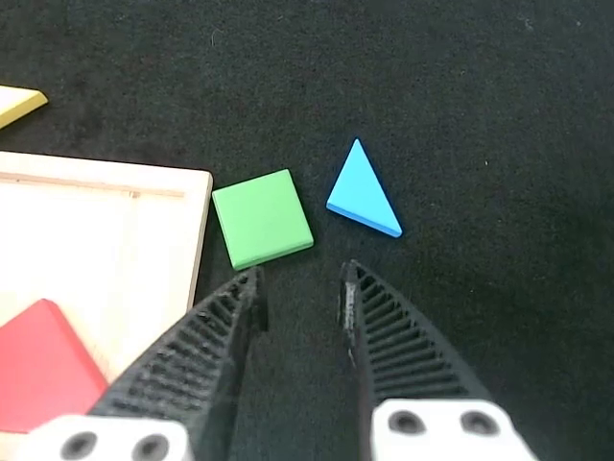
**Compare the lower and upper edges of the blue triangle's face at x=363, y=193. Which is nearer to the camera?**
The lower edge

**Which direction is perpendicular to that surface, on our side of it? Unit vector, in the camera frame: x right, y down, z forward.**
x=0.01, y=-0.27, z=-0.96

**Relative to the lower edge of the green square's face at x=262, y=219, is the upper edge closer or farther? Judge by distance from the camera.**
Farther

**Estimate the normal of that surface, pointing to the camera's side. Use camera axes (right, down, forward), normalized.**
x=0.00, y=-0.30, z=-0.95

